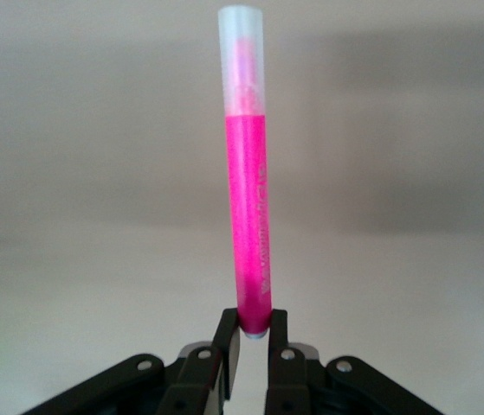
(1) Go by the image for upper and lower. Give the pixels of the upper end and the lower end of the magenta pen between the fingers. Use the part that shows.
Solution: (239,5) and (258,337)
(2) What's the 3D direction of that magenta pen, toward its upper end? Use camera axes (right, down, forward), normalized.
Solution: [-0.06, -0.96, -0.28]
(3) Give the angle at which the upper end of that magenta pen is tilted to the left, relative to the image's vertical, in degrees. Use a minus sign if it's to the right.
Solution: 3
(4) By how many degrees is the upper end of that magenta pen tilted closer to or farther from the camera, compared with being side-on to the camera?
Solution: Closer by 14 degrees
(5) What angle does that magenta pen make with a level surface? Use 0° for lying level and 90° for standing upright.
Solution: 15 degrees
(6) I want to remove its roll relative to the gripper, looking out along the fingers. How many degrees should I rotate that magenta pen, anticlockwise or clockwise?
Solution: Turn it clockwise by 1 degree
